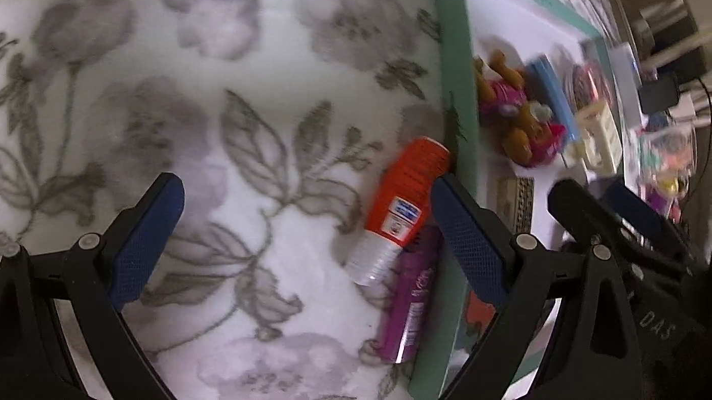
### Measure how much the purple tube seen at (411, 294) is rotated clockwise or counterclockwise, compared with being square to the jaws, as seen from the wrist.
Clockwise by 13 degrees

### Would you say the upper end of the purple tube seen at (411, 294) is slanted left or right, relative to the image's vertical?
Right

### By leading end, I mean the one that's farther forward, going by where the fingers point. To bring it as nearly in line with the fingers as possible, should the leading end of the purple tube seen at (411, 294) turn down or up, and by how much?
Turn it down by 56 degrees

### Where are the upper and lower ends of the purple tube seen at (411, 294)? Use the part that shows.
(425, 224) and (391, 362)

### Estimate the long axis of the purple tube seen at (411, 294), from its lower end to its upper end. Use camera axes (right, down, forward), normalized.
x=0.16, y=-0.99, z=0.00

